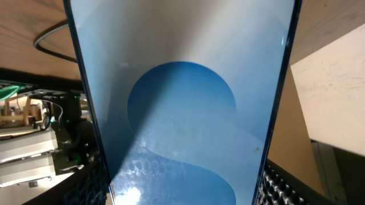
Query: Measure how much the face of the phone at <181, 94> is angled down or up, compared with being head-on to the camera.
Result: 19 degrees down
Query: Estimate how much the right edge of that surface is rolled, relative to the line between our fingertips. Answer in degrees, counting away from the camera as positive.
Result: -1
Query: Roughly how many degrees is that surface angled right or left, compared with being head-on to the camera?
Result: 2 degrees left
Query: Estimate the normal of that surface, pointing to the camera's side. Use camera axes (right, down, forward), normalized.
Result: x=-0.03, y=0.36, z=-0.93
